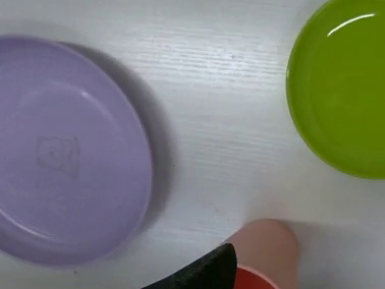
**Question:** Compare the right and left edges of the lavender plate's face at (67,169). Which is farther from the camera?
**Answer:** Left.

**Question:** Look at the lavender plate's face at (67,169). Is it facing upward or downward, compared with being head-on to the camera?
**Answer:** Down.

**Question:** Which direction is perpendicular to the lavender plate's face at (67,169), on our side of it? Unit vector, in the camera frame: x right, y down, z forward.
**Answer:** (-0.35, 0.14, -0.93)

